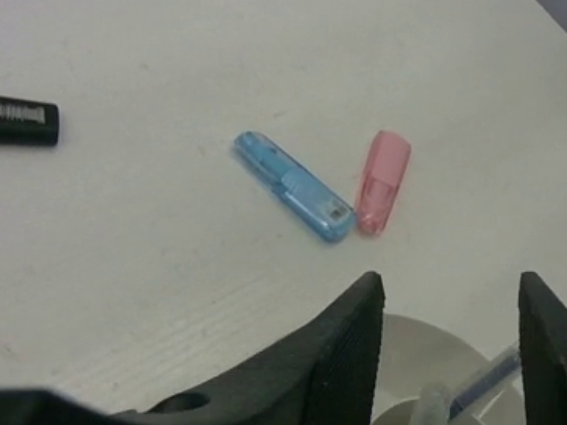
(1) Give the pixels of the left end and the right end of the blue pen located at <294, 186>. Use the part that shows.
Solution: <241, 134> and <345, 235>
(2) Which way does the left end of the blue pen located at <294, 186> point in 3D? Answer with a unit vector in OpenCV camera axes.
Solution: (-0.68, -0.69, 0.26)
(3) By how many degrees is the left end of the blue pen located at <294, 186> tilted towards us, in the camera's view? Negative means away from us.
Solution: -16
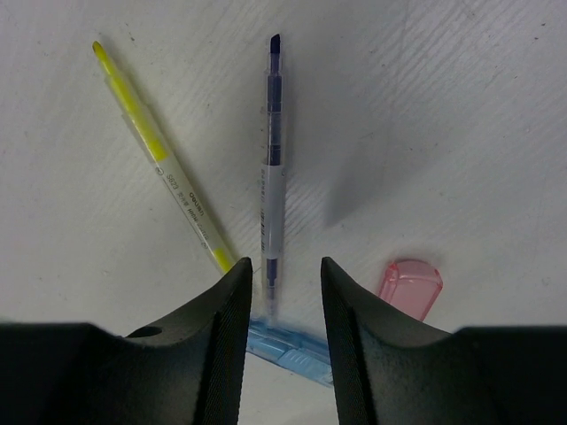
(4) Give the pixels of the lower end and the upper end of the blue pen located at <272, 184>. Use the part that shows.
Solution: <269, 324> and <276, 34>
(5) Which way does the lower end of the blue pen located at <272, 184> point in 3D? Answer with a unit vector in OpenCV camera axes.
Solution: (-0.04, 0.85, 0.52)
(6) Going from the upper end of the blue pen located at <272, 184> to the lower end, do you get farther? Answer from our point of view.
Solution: Yes
